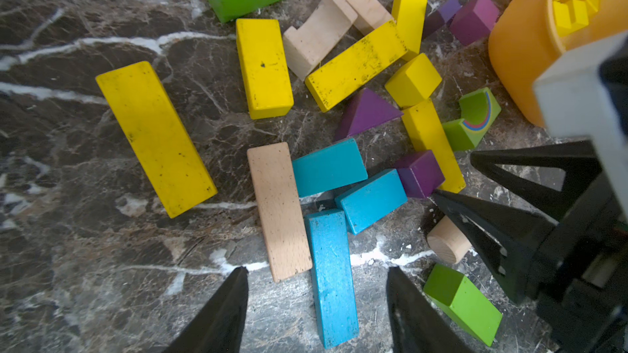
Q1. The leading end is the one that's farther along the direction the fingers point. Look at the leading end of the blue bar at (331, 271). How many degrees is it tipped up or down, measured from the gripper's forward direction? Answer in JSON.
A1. {"direction": "up", "degrees": 61}

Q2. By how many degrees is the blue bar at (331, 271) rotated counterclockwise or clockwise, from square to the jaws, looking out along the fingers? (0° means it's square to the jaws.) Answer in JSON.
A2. {"direction": "counterclockwise", "degrees": 8}

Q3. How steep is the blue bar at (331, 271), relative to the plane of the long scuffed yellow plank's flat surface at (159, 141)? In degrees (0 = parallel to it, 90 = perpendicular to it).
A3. 1°

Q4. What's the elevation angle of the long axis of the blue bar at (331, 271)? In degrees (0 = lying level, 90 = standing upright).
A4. 1°

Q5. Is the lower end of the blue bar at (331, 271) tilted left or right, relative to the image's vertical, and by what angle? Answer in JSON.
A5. {"direction": "right", "degrees": 7}

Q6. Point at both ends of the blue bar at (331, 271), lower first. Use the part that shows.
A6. (340, 347) and (323, 210)

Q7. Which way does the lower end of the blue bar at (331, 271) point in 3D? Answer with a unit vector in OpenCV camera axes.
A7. x=0.13, y=0.99, z=0.06

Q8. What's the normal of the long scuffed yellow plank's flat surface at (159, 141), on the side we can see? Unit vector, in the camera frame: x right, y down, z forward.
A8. x=0.32, y=0.00, z=-0.95

